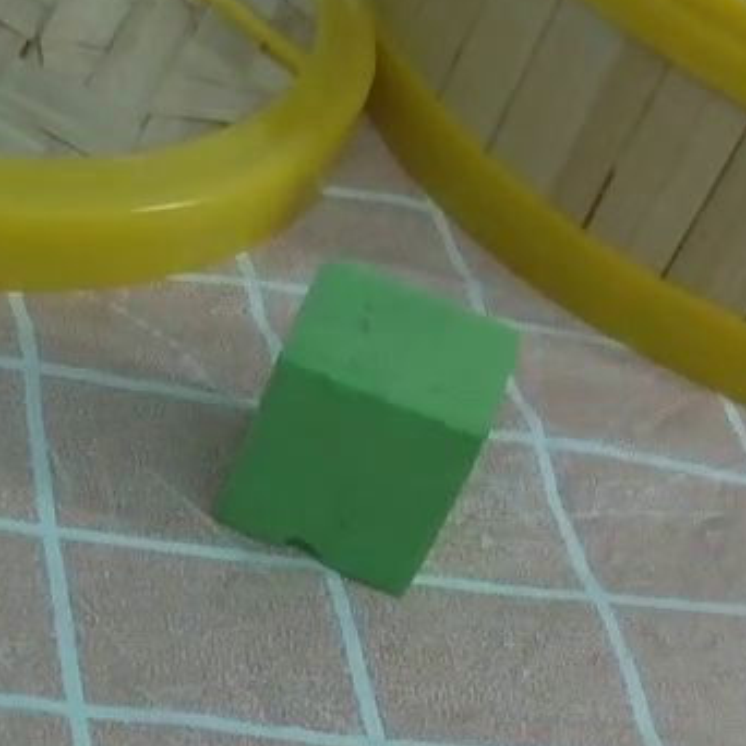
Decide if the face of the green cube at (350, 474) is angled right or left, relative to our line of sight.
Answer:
left
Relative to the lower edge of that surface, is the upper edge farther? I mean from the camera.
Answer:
no
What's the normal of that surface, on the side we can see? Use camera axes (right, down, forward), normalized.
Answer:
x=-0.18, y=0.48, z=-0.86
